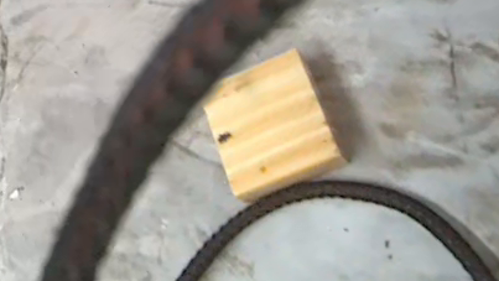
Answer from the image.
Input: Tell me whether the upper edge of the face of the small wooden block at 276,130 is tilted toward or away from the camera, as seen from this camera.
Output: away
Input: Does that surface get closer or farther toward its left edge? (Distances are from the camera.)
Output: farther
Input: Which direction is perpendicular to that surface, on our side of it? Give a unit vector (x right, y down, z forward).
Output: x=-0.26, y=-0.16, z=-0.95
